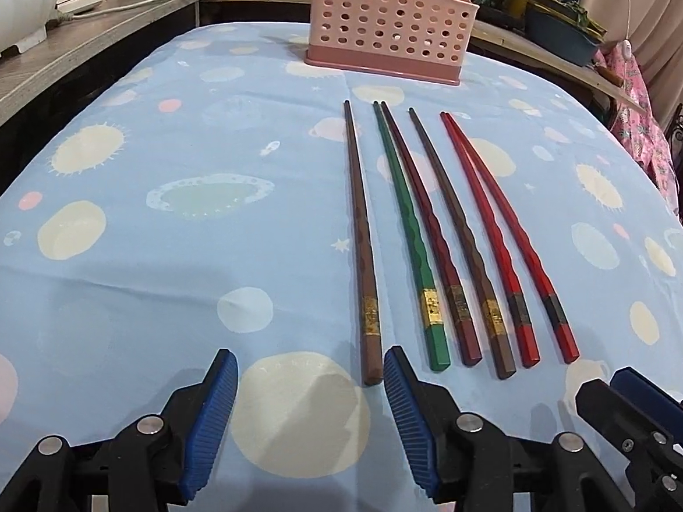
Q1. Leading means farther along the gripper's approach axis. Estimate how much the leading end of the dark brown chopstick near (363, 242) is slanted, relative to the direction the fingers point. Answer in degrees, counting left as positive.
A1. -2

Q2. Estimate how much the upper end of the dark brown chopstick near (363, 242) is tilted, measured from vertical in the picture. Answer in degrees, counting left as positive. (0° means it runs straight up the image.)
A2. 5

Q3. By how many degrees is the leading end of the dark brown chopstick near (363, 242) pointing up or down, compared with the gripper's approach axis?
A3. 35° up

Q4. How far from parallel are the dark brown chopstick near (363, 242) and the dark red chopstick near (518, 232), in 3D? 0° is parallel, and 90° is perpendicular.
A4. 4°

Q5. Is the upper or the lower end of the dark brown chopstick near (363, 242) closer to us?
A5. lower

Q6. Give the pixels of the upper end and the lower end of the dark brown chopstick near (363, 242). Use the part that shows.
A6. (346, 100) and (373, 385)

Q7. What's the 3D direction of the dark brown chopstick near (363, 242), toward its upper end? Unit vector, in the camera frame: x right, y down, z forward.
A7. x=-0.03, y=-0.76, z=0.65

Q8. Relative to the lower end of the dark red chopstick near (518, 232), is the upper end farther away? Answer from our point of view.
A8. yes

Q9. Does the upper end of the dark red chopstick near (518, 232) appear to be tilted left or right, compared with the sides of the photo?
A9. left

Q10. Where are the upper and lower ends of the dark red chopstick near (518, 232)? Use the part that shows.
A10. (444, 111) and (573, 361)

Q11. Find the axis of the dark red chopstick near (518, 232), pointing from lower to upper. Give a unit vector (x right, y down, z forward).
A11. x=-0.09, y=-0.76, z=0.64

